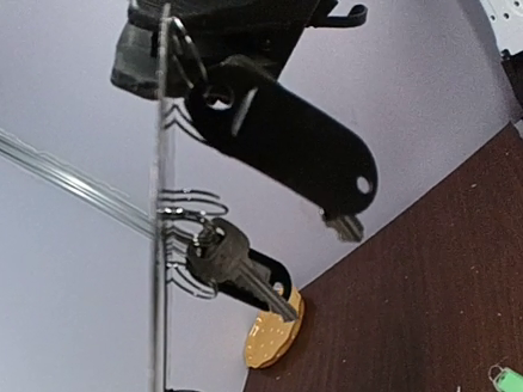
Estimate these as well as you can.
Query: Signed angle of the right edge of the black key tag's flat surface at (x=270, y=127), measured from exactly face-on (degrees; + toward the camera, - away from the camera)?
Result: -4
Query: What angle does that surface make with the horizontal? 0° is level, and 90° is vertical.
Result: 86 deg
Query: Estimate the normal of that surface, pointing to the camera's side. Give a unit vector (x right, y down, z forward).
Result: x=0.05, y=0.17, z=-0.98
